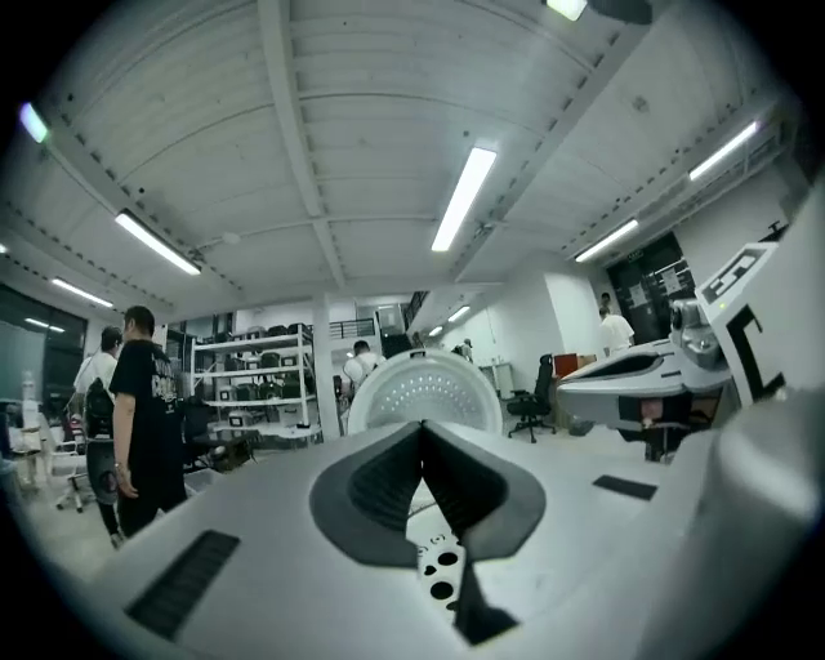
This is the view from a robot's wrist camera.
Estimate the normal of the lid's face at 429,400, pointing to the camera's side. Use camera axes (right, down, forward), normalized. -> x=0.11, y=-0.27, z=-0.96
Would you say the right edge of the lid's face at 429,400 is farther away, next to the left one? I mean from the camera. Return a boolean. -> True
